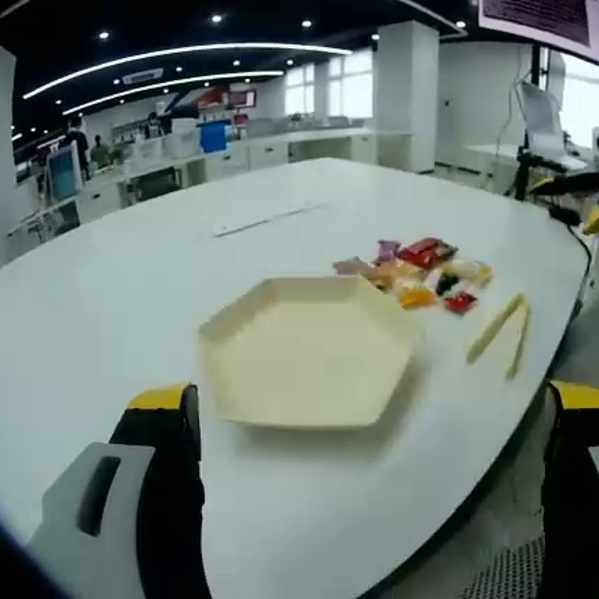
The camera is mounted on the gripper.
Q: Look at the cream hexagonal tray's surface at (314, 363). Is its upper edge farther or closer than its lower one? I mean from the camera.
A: farther
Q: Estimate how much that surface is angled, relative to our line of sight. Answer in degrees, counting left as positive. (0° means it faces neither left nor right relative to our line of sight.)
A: 7
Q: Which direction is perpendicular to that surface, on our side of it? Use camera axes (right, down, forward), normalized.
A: [-0.11, -0.80, -0.58]
